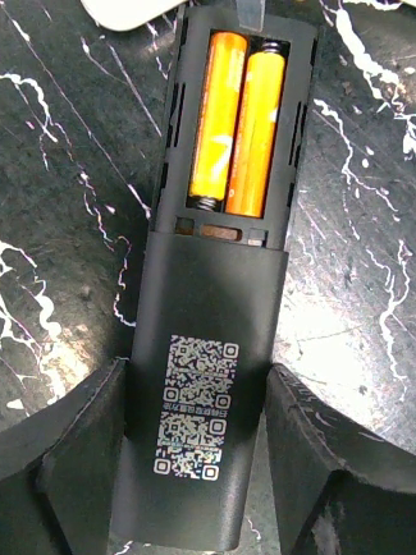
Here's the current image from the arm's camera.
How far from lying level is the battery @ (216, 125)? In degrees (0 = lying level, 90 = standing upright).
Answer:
3°
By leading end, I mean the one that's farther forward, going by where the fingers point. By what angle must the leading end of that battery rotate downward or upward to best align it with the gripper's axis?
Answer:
Turn it 46° downward
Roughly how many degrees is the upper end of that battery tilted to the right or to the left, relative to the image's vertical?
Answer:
8° to the right
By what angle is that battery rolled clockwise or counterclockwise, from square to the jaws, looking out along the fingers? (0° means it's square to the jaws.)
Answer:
10° clockwise
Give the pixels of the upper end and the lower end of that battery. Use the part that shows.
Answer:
(229, 32) and (205, 209)
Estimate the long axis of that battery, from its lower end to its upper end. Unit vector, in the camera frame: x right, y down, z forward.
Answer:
(0.14, -0.99, -0.02)
